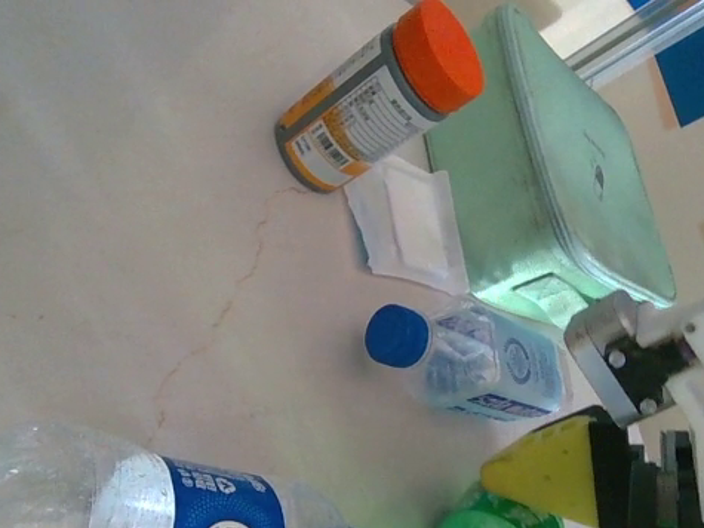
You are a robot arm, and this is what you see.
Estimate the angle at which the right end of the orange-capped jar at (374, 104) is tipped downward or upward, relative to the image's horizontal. Upward by 36°.
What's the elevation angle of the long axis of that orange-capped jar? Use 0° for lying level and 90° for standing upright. 88°.
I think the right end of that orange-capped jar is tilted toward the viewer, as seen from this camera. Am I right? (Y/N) Y
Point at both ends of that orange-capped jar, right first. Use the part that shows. (469, 36) and (287, 168)
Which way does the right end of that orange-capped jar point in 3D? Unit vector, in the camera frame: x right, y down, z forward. [0.71, -0.38, -0.59]
